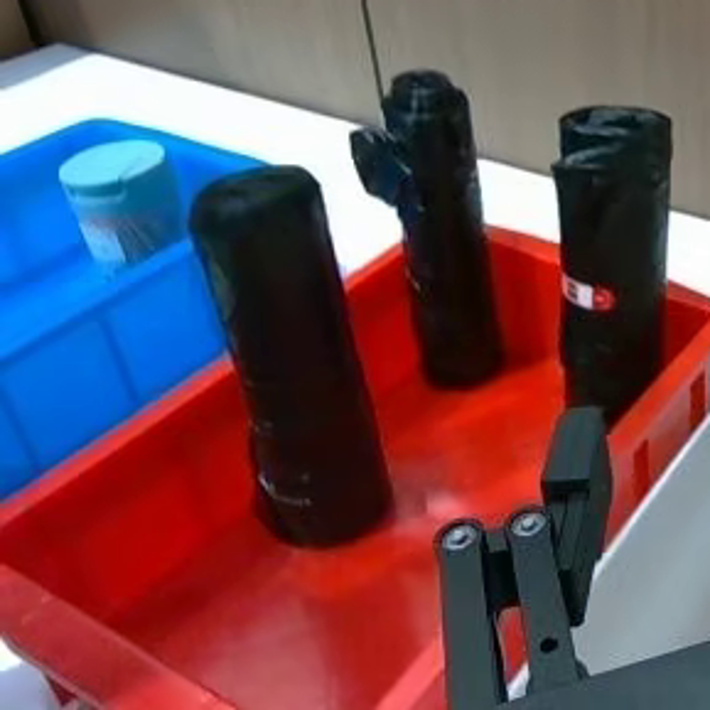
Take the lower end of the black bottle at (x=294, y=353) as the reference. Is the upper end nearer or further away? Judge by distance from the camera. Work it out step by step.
Ends: upper (x=254, y=170); lower (x=335, y=544)
Axis, lower to upper (right, down, forward): x=-0.17, y=-0.80, z=-0.58
Result: nearer
